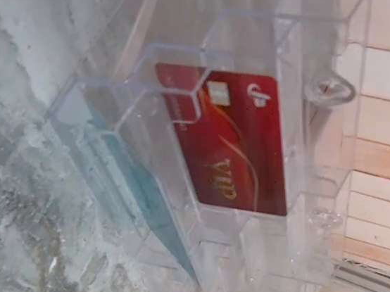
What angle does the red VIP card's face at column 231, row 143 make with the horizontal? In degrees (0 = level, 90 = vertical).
79°
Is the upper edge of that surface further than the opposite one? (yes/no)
no
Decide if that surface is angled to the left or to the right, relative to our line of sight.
left
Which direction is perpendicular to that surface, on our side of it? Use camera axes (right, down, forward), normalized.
(-0.32, 0.73, -0.60)
